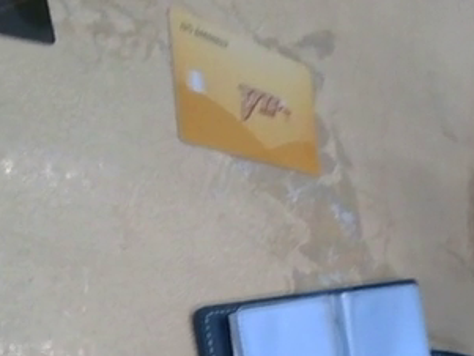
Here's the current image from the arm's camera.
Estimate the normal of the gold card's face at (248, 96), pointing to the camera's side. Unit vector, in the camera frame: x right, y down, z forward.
x=0.68, y=-0.29, z=-0.67
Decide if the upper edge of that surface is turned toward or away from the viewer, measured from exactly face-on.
away from the viewer
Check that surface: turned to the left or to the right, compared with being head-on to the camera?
to the right
